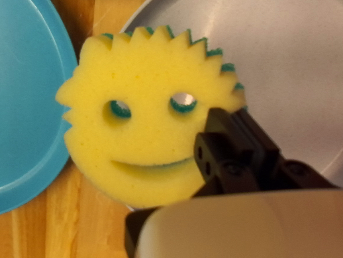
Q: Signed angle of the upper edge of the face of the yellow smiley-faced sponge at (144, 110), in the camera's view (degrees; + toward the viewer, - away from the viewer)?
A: 18
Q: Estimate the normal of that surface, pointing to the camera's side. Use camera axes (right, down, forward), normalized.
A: (0.09, 0.36, -0.93)
